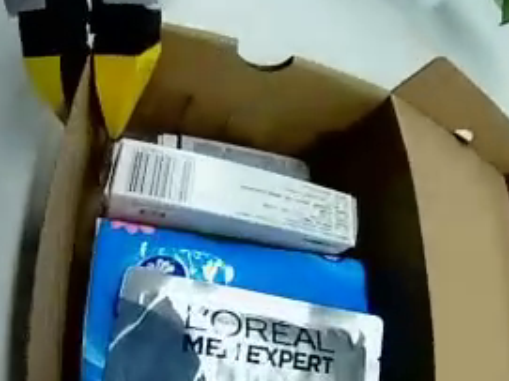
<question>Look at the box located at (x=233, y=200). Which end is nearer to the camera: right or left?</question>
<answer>The left end</answer>
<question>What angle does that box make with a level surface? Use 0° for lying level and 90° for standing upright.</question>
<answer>1 degree</answer>
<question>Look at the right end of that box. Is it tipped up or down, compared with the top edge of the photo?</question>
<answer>Down</answer>
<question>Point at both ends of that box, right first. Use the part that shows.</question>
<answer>(x=357, y=230) and (x=109, y=176)</answer>
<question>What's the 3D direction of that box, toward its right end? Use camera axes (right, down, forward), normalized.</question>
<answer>[0.91, 0.22, 0.35]</answer>
